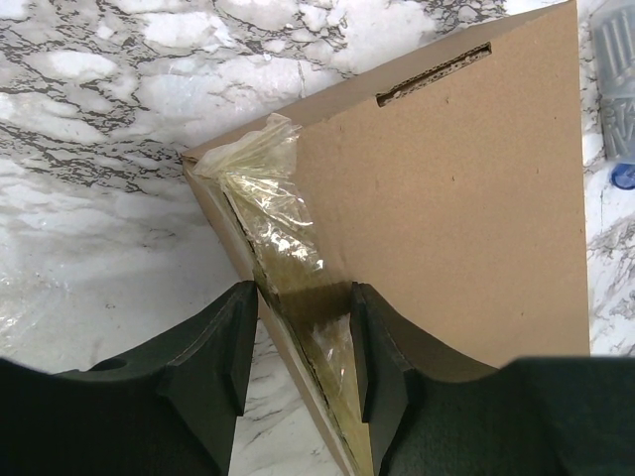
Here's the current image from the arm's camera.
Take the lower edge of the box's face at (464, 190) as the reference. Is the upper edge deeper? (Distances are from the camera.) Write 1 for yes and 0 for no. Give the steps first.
Normal (right, down, forward): (0.48, 0.23, -0.84)
Result: 0
